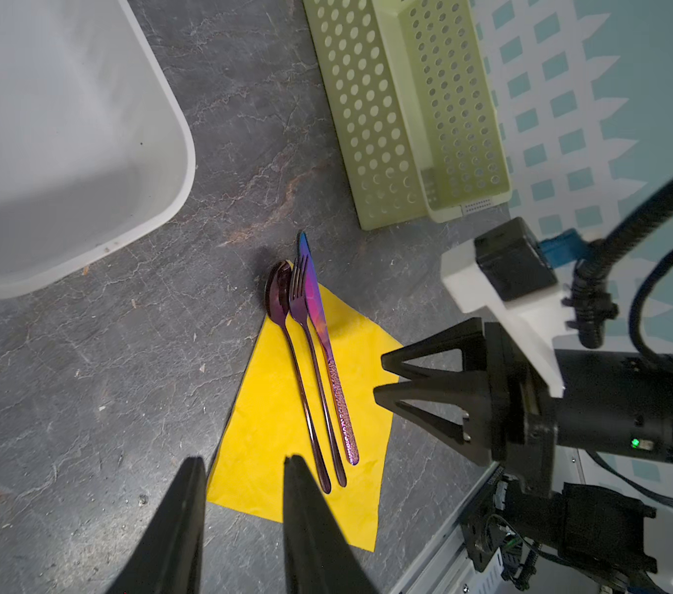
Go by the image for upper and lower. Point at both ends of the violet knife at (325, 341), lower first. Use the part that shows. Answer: (355, 465) and (298, 232)
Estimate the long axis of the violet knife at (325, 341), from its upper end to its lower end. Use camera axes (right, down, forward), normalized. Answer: (0.24, 0.97, 0.11)
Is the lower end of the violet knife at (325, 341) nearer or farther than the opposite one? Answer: Farther
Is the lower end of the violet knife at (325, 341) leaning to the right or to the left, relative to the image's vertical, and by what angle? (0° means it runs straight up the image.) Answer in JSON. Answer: {"direction": "right", "degrees": 14}
